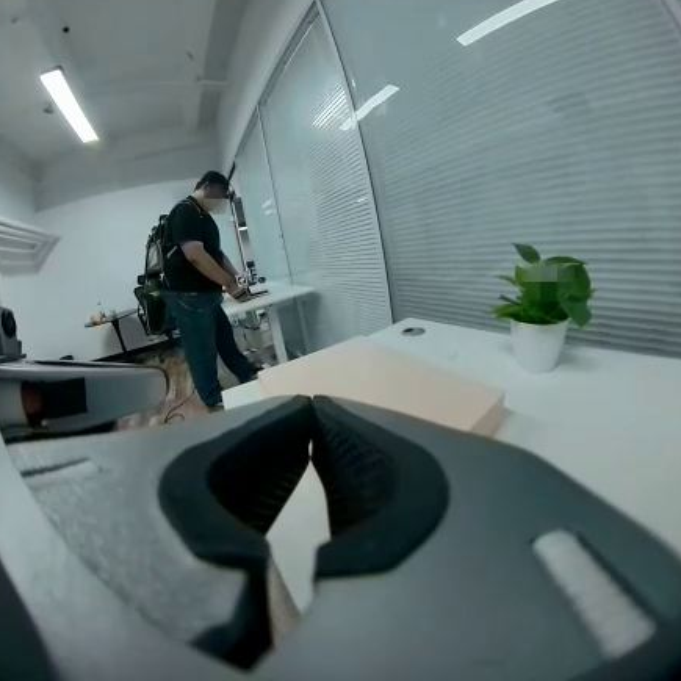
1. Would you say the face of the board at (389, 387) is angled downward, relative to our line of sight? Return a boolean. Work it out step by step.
Normal (right, down, forward): x=-0.15, y=-0.91, z=-0.38
Result: False
